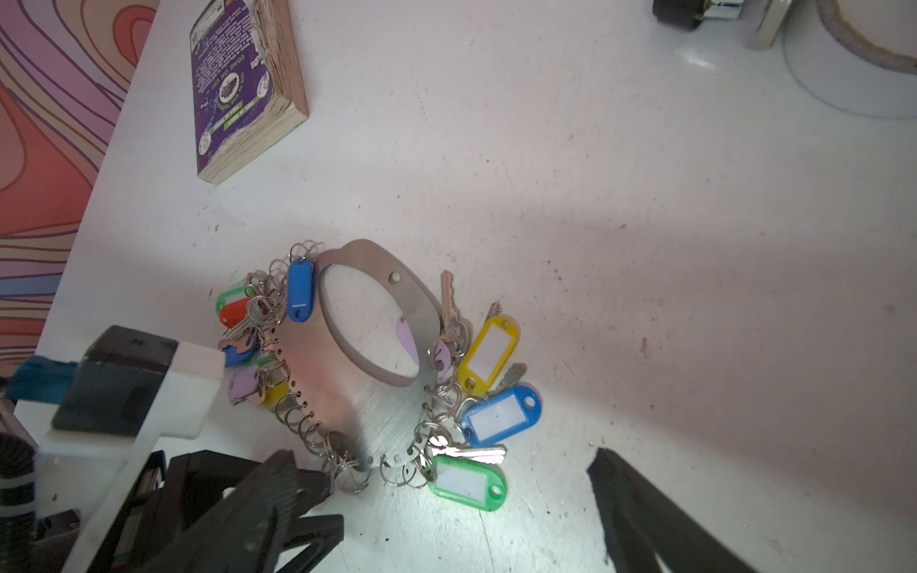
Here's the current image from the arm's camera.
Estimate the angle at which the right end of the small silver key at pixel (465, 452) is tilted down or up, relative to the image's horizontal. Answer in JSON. {"direction": "down", "degrees": 11}
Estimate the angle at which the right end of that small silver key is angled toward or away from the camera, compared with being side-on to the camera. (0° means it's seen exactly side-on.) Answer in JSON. {"direction": "toward", "degrees": 17}
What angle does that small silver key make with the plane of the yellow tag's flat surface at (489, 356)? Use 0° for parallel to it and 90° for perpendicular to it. 1 degree.
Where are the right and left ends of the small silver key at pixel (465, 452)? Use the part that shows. (505, 460) and (426, 444)
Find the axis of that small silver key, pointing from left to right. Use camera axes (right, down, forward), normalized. (0.94, -0.01, -0.33)
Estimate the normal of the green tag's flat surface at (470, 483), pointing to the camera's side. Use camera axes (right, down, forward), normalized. (-0.35, -0.18, -0.92)
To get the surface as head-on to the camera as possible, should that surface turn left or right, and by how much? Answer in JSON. {"turn": "right", "degrees": 20}
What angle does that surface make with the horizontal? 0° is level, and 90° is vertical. 1 degree.
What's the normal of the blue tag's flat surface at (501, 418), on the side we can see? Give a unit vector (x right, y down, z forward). (-0.30, -0.12, -0.95)
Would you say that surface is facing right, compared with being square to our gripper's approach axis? No.
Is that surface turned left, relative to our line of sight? Yes.
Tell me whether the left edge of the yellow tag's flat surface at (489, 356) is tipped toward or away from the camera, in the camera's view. Away.
